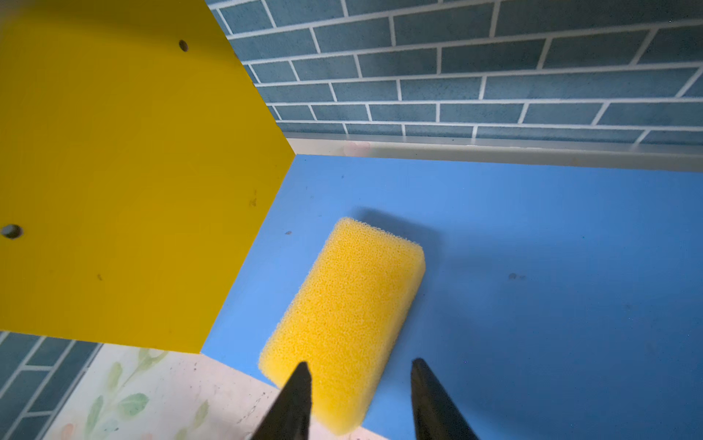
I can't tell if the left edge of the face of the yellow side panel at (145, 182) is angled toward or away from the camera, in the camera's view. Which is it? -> toward the camera
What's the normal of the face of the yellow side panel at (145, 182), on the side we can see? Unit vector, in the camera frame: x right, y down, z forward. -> (0.92, 0.13, -0.38)
